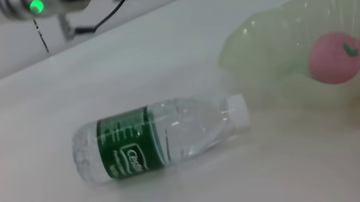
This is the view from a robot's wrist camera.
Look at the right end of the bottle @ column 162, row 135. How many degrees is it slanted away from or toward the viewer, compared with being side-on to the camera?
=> 2° away from the viewer
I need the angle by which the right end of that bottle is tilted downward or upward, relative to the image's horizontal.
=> 17° upward
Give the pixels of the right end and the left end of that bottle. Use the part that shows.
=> column 247, row 110 and column 74, row 161
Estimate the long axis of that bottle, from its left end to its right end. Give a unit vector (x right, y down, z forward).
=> [0.96, -0.28, 0.09]
